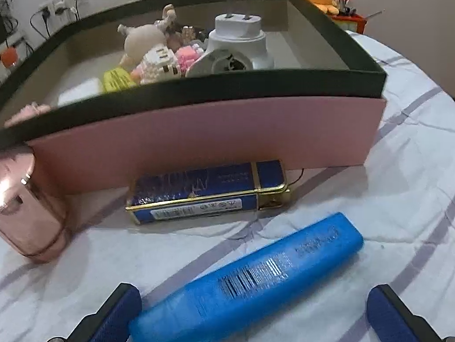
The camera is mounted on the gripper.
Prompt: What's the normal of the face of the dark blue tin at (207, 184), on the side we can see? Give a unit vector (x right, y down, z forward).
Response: (-0.10, -0.64, -0.76)

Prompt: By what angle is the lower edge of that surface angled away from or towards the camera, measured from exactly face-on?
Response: towards the camera by 37 degrees

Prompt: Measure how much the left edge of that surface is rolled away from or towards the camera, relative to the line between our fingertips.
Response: away from the camera by 2 degrees

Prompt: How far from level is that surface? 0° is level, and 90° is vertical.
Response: 3 degrees

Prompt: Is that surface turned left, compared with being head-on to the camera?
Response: yes

